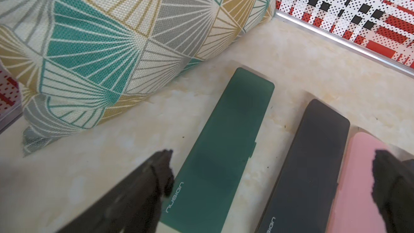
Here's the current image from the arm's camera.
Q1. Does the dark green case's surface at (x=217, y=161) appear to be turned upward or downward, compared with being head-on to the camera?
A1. up

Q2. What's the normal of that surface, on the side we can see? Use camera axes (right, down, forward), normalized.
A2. (0.03, -0.36, -0.93)

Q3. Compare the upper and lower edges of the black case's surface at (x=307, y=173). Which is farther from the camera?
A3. upper

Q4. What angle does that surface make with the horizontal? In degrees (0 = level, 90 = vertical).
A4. 1°

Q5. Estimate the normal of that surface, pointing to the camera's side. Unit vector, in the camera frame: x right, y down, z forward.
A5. (-0.02, -0.39, -0.92)

